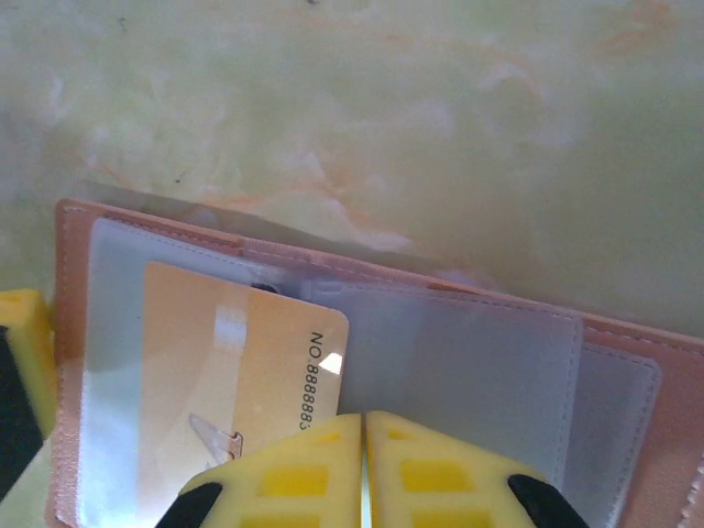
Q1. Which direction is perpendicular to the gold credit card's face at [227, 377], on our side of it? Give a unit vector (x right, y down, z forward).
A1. [-0.33, 0.13, -0.94]

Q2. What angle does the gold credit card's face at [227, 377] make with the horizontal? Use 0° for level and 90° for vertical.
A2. 1 deg.

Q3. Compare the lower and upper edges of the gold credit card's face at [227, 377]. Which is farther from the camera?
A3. The lower edge.

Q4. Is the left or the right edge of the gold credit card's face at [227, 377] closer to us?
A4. The right edge.

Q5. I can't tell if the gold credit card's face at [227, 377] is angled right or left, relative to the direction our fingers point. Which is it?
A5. Left.

